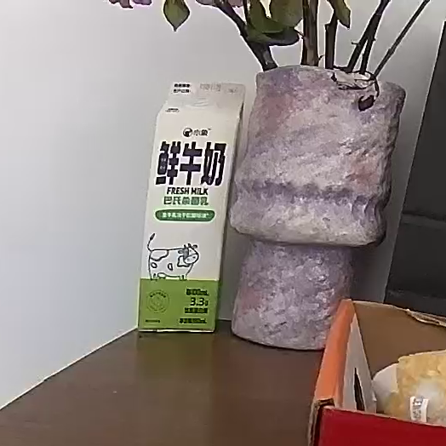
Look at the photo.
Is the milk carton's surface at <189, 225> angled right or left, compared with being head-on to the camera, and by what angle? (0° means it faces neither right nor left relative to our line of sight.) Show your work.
Normal (right, down, forward): (-0.08, 0.04, -1.00)
Result: 8° left

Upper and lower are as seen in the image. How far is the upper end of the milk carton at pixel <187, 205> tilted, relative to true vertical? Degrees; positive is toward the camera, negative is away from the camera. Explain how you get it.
Ends: upper <207, 82>; lower <175, 331>
Axis, lower to upper (right, down, forward): (0.09, -0.99, -0.04)
Up: (0.08, -0.99, -0.07)
Result: -2

